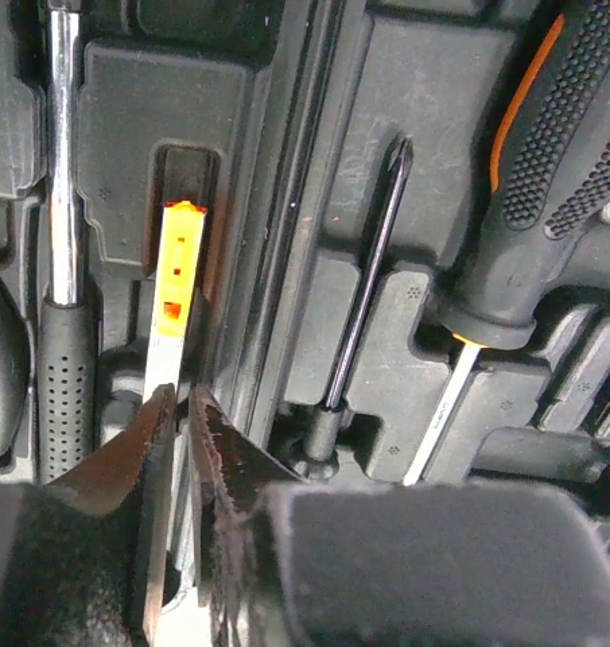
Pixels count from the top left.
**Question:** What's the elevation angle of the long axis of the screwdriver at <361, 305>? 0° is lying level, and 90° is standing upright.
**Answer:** 3 degrees

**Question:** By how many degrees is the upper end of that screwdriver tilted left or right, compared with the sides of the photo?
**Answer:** right by 16 degrees

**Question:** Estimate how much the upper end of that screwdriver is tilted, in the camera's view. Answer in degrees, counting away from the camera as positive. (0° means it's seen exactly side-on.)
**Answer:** -24

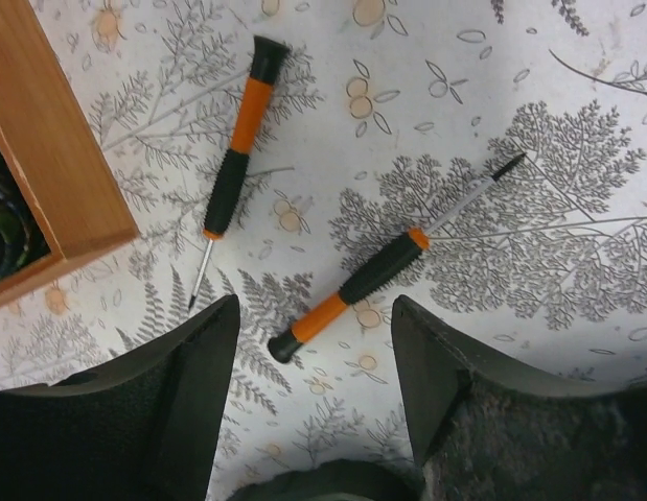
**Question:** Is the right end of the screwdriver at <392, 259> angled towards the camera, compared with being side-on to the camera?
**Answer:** yes

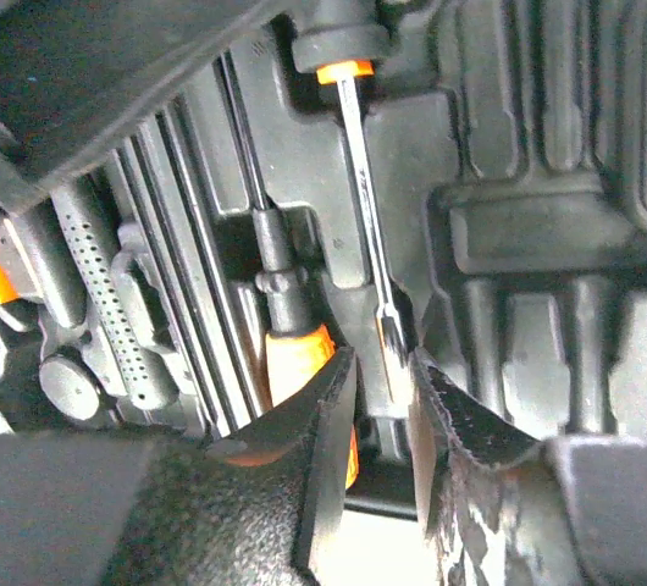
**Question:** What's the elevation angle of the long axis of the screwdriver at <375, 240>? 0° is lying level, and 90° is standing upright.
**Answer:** 2 degrees

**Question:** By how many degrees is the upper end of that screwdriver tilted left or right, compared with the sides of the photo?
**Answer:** left by 11 degrees

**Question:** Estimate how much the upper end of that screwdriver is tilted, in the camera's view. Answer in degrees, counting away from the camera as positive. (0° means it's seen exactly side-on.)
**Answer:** -18

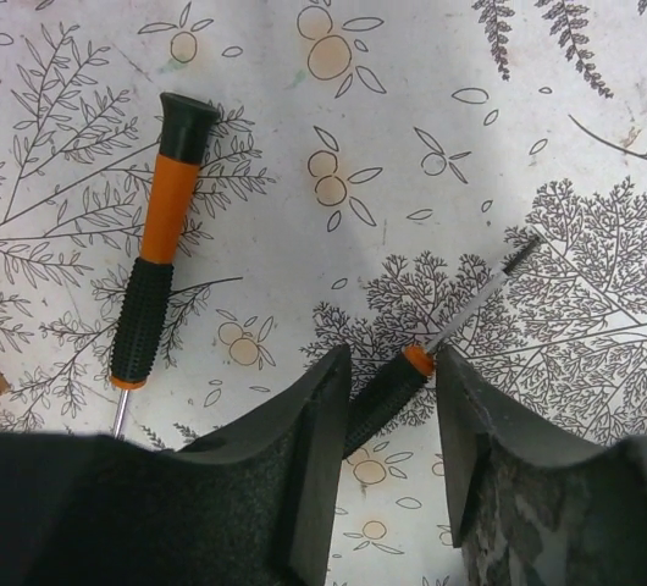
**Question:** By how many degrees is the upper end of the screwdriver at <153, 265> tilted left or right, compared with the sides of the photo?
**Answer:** right by 13 degrees

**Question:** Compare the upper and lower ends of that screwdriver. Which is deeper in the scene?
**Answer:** lower

